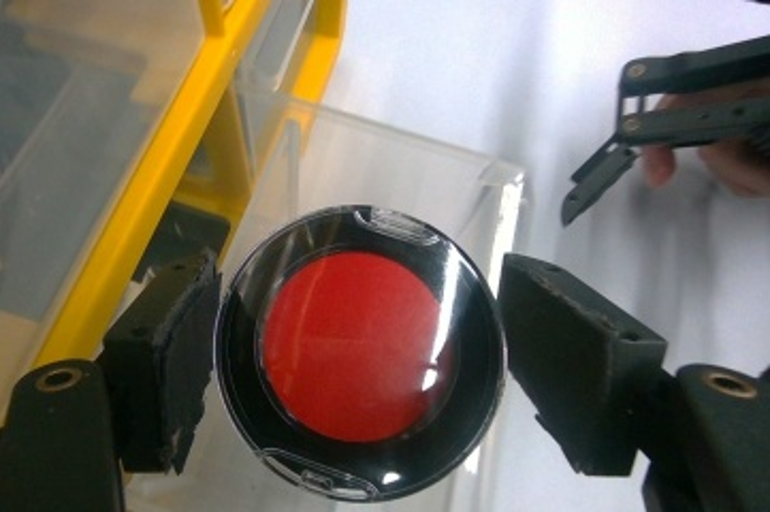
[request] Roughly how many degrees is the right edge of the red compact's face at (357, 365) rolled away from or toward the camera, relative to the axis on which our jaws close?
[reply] 0°
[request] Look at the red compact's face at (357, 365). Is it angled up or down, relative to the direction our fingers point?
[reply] up
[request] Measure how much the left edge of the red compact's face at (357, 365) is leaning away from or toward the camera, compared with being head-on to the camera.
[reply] 5° toward
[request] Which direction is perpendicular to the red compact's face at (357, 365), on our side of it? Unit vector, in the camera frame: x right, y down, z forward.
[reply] (0.14, -0.29, -0.95)
